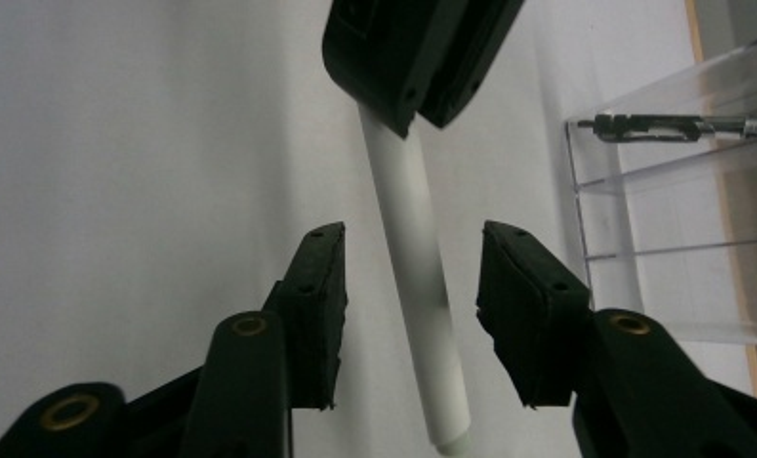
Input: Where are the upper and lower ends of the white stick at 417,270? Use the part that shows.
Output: 386,102 and 452,456
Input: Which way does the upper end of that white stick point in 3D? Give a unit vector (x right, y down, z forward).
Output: [-0.19, -0.96, -0.20]
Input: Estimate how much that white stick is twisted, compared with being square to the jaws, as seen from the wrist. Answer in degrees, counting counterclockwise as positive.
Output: 12
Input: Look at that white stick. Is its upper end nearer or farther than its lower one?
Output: Nearer
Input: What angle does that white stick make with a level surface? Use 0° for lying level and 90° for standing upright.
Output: 12 deg
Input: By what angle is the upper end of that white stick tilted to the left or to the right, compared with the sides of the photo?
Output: To the left by 11 deg
